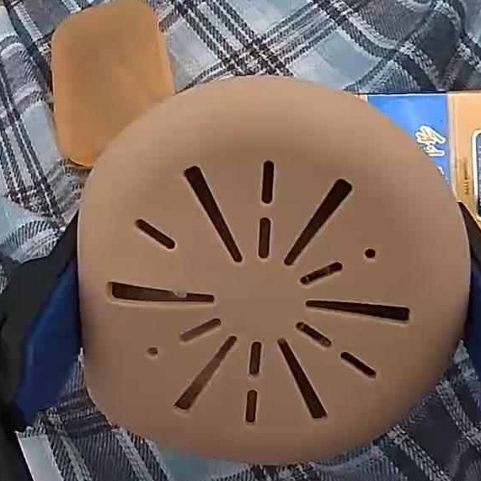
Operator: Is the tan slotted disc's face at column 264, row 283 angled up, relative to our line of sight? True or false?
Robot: false
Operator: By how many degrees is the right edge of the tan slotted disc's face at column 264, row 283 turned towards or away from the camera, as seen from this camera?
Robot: 3 degrees towards
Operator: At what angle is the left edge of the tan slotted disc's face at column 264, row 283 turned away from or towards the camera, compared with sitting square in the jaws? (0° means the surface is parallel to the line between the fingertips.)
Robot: 3 degrees away
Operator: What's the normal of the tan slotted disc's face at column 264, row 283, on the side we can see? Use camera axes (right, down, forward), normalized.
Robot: [-0.10, 0.19, -0.98]
